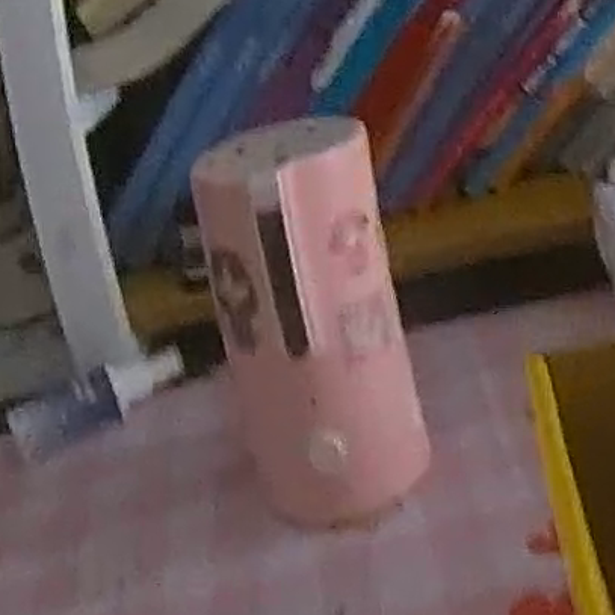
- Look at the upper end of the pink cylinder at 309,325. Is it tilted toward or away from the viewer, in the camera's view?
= toward
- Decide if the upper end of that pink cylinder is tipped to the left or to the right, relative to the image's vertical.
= left
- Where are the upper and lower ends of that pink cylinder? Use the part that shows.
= 278,124 and 355,524
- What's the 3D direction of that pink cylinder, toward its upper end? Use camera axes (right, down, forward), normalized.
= (-0.20, -0.92, -0.35)
